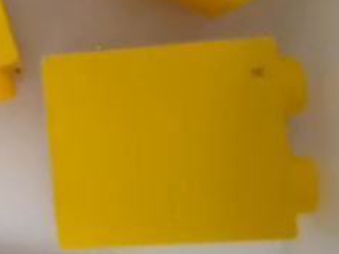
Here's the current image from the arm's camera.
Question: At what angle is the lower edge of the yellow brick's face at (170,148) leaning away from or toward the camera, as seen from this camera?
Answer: away by 2 deg

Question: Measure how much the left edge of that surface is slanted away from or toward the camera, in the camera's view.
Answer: toward by 6 deg

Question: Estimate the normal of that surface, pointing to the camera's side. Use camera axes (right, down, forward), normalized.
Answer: (0.10, 0.02, -0.99)

